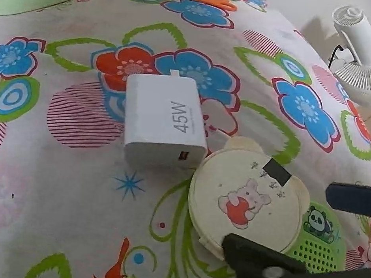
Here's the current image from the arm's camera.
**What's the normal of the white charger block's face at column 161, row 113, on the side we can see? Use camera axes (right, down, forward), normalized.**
(0.21, -0.53, -0.82)

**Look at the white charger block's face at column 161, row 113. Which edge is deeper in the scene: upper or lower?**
Upper

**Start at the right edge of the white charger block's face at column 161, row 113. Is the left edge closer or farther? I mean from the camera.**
Closer

